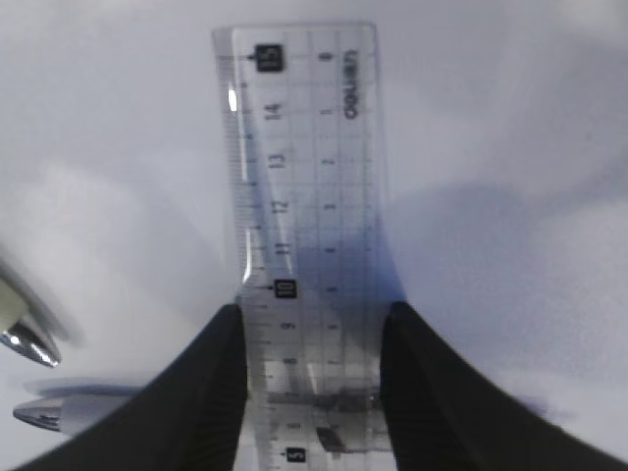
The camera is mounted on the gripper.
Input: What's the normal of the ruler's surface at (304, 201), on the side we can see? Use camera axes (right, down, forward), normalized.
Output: [-0.09, 0.50, -0.86]
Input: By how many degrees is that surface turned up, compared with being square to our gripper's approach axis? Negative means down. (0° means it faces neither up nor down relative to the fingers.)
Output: -4
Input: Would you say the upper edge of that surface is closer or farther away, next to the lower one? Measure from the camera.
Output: Closer.
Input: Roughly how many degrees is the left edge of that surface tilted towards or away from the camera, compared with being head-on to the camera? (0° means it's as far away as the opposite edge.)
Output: Away by 7°.
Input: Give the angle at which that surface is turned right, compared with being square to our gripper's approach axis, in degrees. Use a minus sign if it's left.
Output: -6
